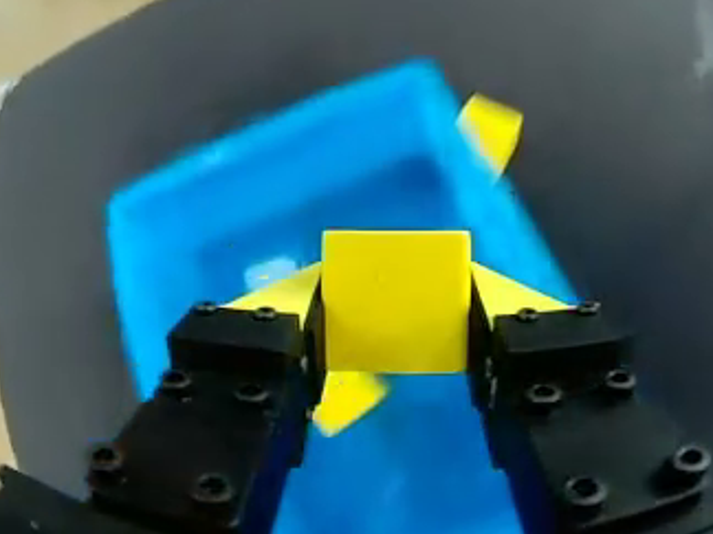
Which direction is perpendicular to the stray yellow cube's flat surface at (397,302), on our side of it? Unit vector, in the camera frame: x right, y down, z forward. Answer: x=-0.13, y=0.06, z=-0.99
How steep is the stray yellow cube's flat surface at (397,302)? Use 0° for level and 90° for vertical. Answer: 15°
